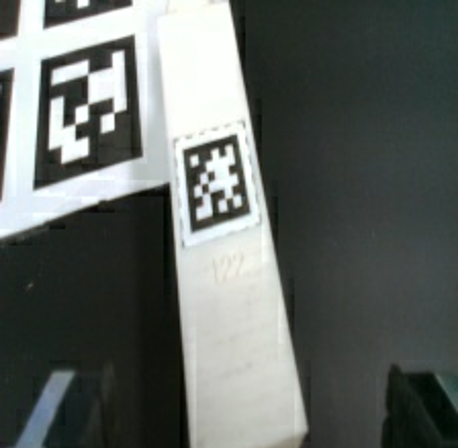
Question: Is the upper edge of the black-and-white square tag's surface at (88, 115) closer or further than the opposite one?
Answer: Further.

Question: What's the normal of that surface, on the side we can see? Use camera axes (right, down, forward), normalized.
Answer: x=-0.01, y=-0.54, z=-0.84

